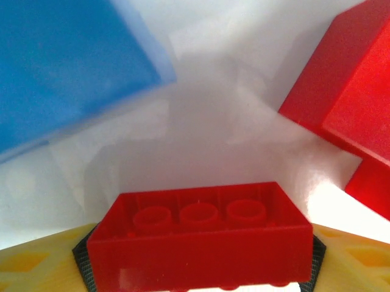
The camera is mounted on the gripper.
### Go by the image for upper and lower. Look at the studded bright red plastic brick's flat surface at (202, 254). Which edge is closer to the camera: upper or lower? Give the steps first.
Normal (right, down, forward): (0.01, 0.15, -0.99)
Result: The upper edge

